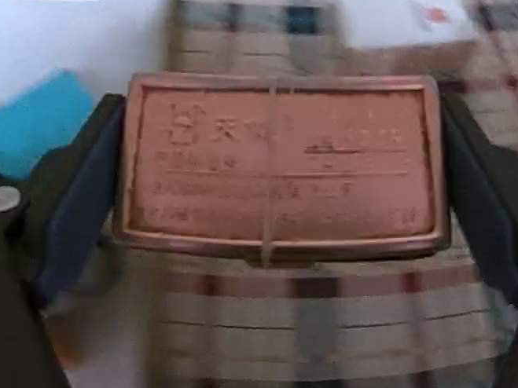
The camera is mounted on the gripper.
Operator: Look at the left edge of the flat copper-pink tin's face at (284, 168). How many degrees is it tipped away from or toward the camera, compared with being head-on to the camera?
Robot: 1 deg away
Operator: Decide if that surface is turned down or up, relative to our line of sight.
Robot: Up
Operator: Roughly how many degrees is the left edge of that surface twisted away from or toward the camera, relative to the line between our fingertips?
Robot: 2 deg away
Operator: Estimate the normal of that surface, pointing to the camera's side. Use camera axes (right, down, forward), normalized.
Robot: [-0.06, -0.21, -0.98]
